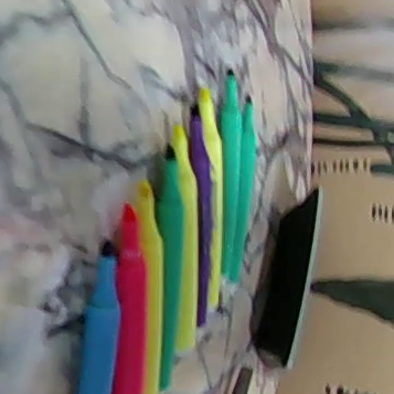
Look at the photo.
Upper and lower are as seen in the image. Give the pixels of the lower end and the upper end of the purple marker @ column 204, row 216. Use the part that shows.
column 203, row 326 and column 196, row 106

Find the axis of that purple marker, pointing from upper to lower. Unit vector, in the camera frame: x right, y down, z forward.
x=0.05, y=0.96, z=0.27

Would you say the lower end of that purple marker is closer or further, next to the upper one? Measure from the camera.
further

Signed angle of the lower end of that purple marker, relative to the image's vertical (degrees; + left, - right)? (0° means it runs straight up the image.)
-2

